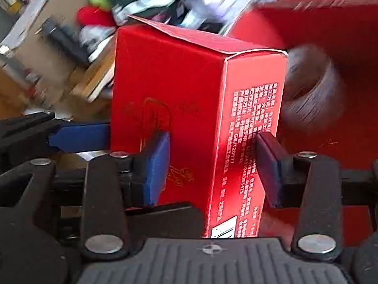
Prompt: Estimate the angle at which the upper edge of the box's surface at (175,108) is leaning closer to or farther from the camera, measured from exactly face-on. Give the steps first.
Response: Normal (right, down, forward): x=-0.69, y=0.22, z=-0.69
Result: 13° closer.

